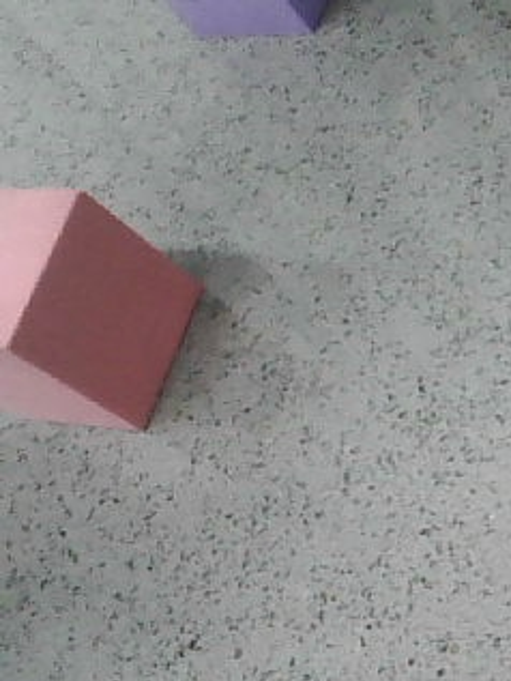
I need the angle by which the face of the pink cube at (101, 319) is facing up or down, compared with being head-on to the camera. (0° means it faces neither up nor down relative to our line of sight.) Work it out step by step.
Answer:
Normal (right, down, forward): (0.74, 0.05, -0.67)
Result: Down by 3 degrees.
